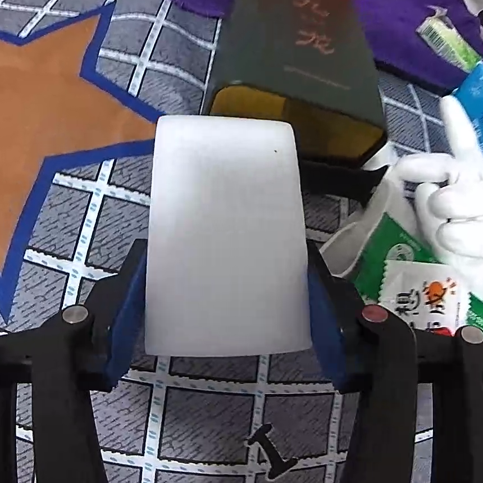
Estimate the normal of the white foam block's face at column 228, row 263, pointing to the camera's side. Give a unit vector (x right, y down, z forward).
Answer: x=0.17, y=-0.08, z=-0.98
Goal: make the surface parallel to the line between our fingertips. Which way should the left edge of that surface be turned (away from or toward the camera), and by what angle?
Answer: Turn it 6° away from the camera.
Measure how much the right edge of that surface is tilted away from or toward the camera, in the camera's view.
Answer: 7° away.
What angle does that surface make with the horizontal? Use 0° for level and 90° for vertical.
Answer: 14°.
